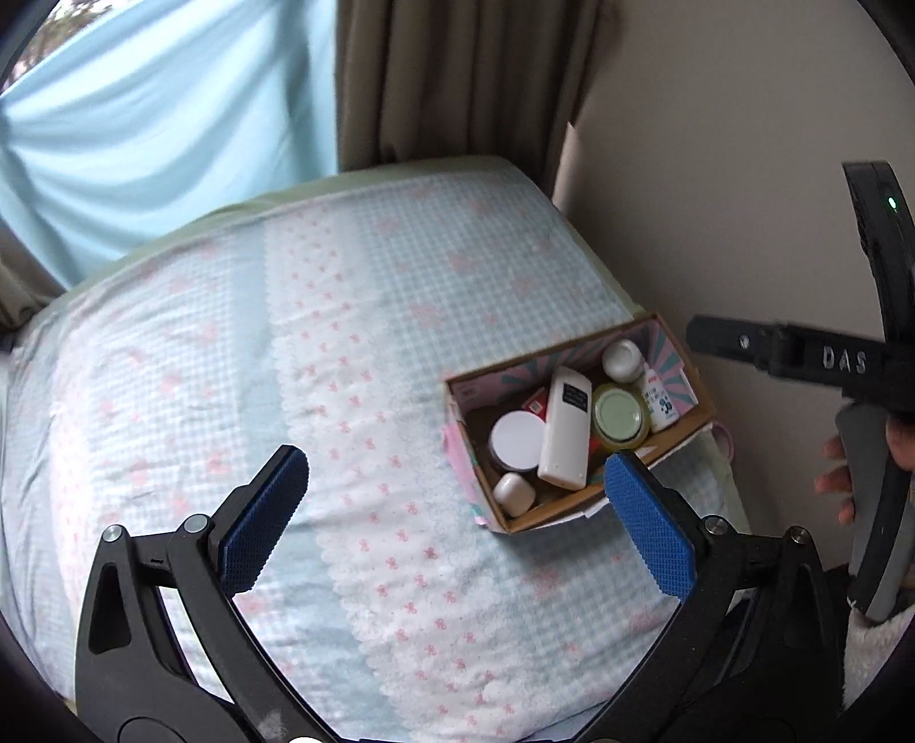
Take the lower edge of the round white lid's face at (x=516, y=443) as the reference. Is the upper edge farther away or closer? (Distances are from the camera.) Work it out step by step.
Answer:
Normal (right, down, forward): [0.01, -0.46, -0.89]
Result: farther away
